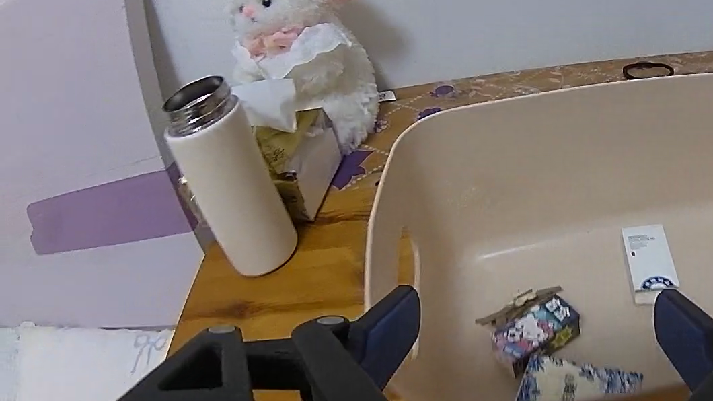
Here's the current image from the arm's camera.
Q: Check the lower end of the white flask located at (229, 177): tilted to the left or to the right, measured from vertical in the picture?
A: To the right
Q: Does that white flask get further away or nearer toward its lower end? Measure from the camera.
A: Further away
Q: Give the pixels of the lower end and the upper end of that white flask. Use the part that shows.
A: (275, 269) and (190, 83)
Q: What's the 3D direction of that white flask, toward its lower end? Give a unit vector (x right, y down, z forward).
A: [0.27, 0.77, 0.58]
